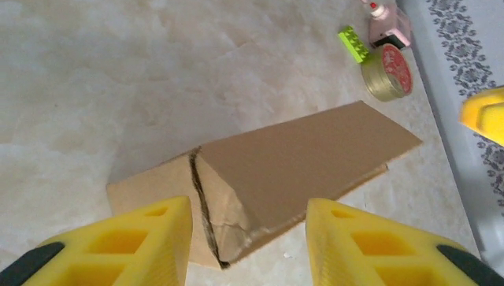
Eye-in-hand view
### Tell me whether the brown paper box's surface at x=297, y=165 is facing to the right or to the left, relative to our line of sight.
To the right.

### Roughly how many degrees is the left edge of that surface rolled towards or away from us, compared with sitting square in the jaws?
Towards us by 16 deg.

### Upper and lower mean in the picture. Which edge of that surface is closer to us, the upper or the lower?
The lower edge.

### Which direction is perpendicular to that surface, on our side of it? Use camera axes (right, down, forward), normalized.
(0.29, -0.75, -0.59)

